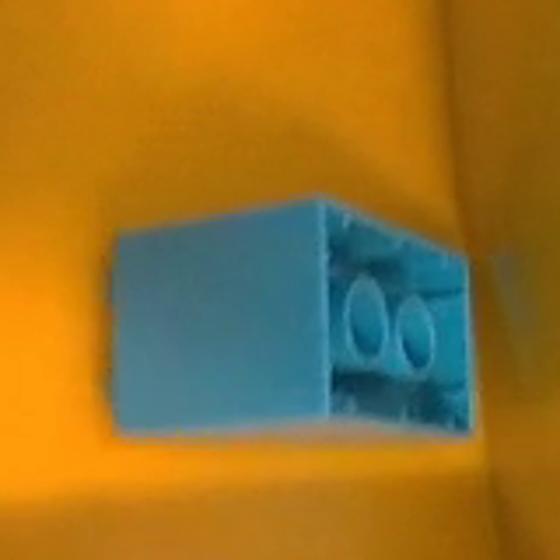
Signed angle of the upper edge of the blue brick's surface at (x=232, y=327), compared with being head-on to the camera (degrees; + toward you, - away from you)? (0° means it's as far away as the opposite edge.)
-5
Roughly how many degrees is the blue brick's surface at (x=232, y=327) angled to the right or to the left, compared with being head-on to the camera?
to the left by 36 degrees
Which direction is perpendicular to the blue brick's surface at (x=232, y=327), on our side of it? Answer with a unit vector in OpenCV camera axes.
[-0.55, -0.10, -0.83]
